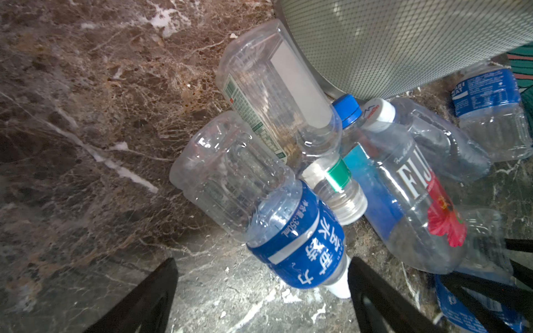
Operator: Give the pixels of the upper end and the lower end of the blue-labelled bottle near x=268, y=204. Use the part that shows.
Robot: x=200, y=129 and x=350, y=295
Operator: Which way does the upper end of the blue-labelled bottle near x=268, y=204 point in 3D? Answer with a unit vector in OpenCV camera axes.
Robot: (-0.69, -0.72, -0.11)
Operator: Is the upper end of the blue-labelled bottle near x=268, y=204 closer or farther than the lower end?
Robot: Closer.
